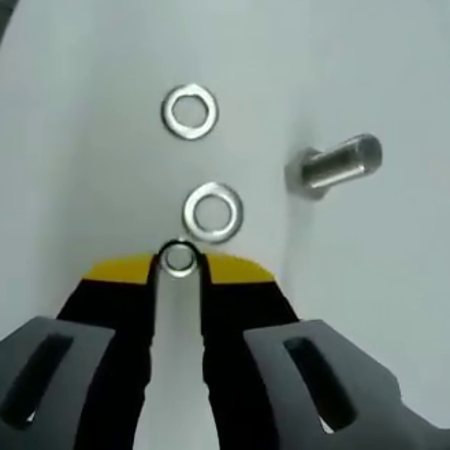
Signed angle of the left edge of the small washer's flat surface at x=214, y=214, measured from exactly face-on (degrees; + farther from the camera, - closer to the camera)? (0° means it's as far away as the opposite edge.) -10
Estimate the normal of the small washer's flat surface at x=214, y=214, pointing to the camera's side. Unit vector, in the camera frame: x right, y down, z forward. [0.21, 0.02, -0.98]
